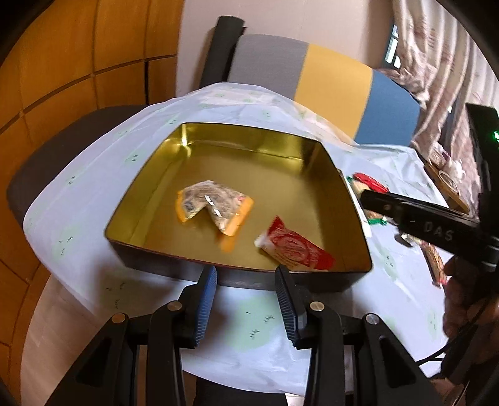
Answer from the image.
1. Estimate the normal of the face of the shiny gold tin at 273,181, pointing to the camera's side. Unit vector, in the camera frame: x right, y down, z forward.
(0.15, -0.69, -0.71)
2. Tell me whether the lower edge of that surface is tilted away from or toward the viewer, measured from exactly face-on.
Toward the viewer.
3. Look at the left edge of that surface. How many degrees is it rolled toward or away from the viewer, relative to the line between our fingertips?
7 degrees toward the viewer.
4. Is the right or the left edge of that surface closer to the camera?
The left edge.
